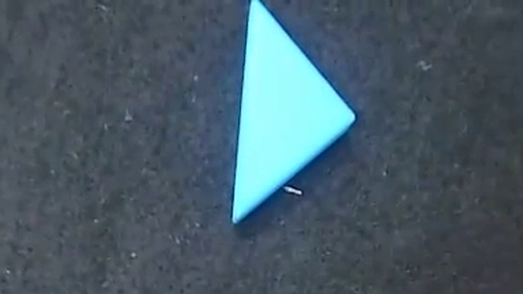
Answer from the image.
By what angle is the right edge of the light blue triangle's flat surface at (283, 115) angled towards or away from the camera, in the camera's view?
away by 5°
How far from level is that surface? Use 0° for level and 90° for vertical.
4°
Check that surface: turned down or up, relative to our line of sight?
up
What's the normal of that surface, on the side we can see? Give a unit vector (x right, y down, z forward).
(0.06, -0.18, -0.98)
